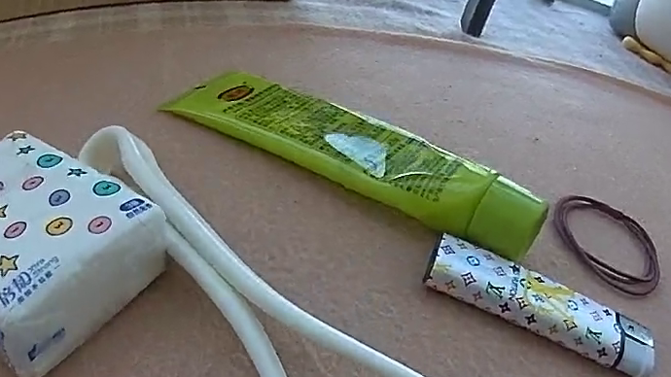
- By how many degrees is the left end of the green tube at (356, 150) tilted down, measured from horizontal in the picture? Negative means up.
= -23
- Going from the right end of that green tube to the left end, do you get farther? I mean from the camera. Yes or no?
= yes
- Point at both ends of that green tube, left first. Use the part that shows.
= (170, 83) and (535, 239)
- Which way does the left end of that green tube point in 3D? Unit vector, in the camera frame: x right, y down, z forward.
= [-0.81, -0.39, 0.45]
